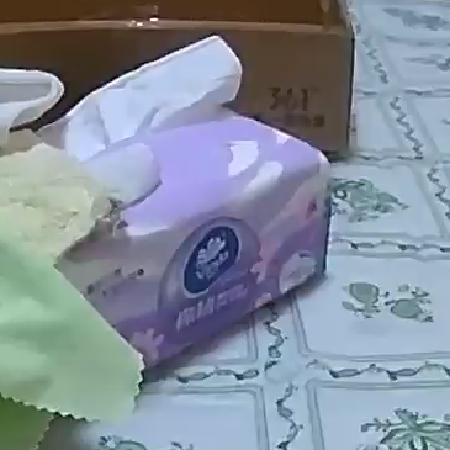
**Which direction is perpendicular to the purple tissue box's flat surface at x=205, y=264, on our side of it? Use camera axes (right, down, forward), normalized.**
x=0.68, y=0.30, z=-0.67

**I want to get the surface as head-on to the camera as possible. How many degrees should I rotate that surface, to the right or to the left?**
turn it 45° left

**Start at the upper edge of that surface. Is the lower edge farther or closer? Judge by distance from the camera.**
farther

